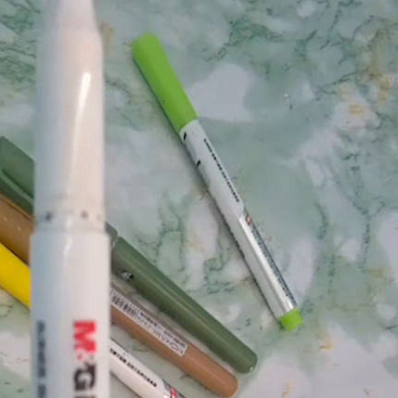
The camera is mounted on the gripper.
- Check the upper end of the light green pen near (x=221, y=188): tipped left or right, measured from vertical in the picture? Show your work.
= Ends: upper (x=139, y=36); lower (x=295, y=327)
Result: Left.
